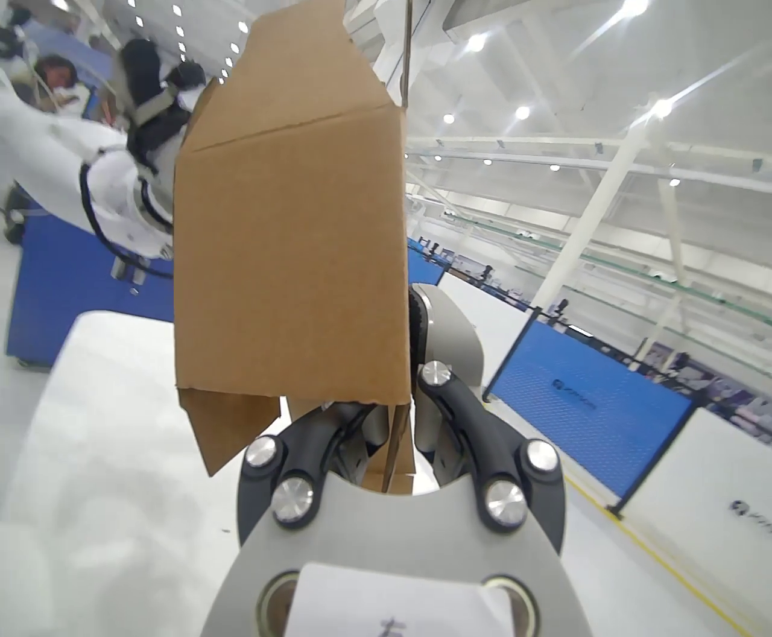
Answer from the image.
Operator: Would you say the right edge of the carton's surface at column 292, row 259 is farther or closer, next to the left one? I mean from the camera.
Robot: closer
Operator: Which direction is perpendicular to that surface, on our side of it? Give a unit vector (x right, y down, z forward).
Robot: (-0.19, 0.08, -0.98)
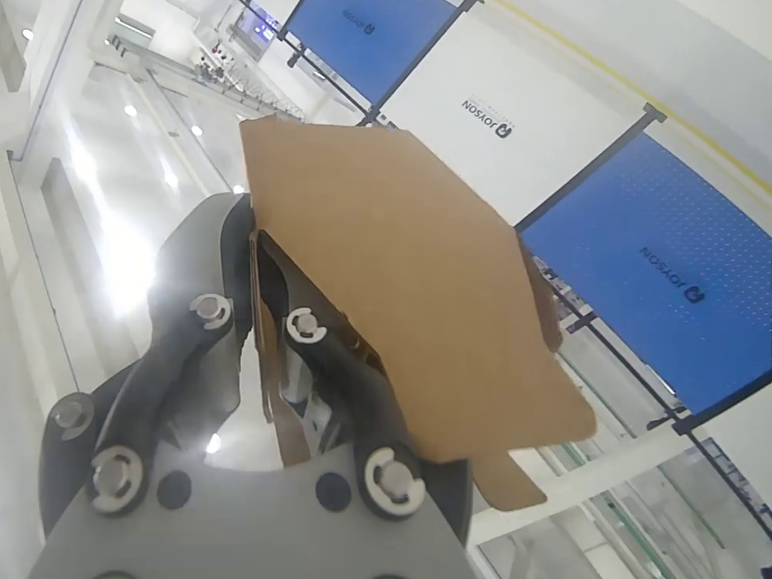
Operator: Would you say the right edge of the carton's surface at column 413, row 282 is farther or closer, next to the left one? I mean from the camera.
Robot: farther
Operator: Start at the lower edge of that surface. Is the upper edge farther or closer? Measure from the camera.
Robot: farther
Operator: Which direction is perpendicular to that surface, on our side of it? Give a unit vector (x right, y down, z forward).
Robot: (0.26, -0.64, -0.73)
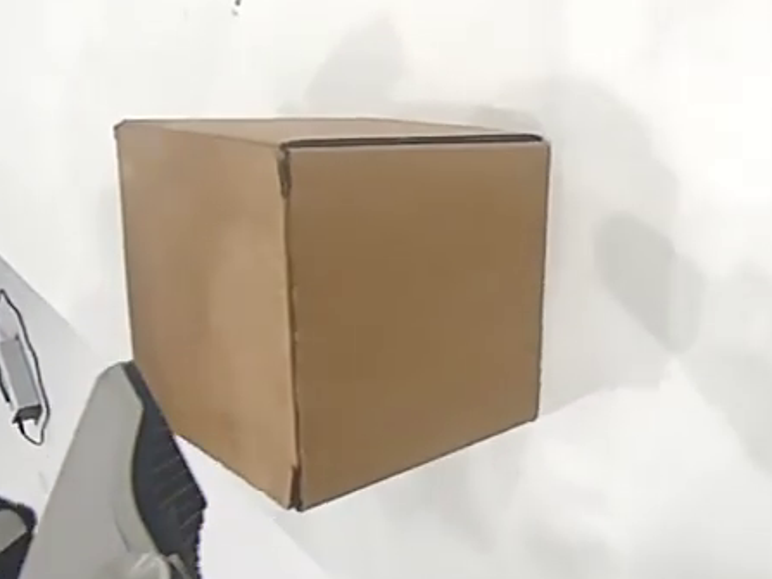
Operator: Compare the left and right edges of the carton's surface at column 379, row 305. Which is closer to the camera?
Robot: left
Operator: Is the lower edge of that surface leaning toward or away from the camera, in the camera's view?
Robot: away
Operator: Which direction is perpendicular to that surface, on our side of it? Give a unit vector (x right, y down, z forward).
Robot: (0.61, 0.21, -0.77)
